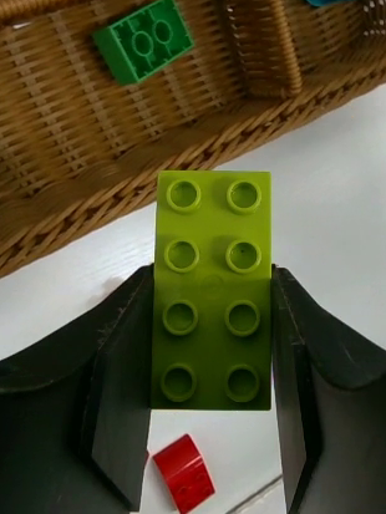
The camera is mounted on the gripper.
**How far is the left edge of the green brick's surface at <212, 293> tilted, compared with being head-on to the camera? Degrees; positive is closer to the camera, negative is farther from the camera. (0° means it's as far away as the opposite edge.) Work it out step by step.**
Normal (right, down, forward): [-0.05, -0.09, -0.99]
Result: 0

